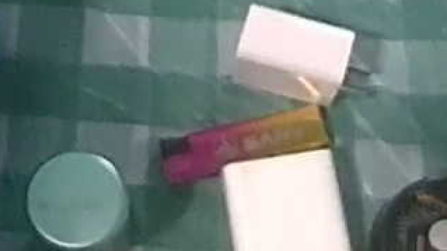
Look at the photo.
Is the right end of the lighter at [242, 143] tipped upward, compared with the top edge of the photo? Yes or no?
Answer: Yes
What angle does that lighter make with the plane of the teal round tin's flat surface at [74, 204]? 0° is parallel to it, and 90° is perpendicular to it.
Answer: 1 deg
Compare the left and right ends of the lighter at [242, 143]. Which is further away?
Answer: The right end
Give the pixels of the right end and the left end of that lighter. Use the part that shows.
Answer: [326, 120] and [158, 165]
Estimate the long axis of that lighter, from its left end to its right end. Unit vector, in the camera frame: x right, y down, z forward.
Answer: [0.96, -0.25, 0.13]
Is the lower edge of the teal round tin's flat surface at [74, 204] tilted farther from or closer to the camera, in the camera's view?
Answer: Closer to the camera
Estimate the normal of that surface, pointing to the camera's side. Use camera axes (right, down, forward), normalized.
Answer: [0.03, -0.31, -0.95]
